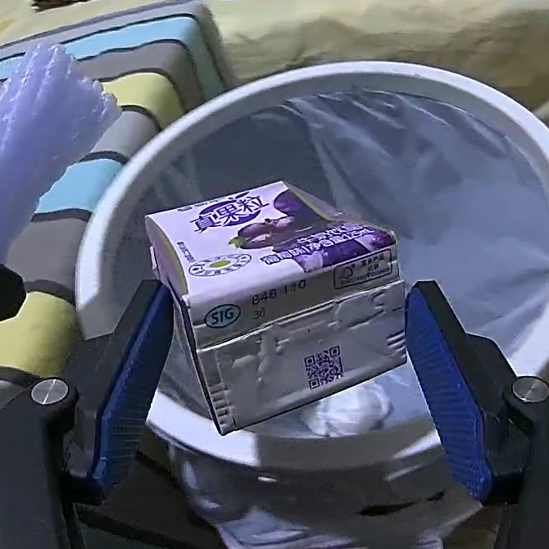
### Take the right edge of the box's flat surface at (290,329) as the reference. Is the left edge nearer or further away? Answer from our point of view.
Nearer

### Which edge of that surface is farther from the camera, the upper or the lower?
The lower edge

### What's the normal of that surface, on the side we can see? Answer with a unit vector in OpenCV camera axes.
[0.29, 0.32, -0.90]

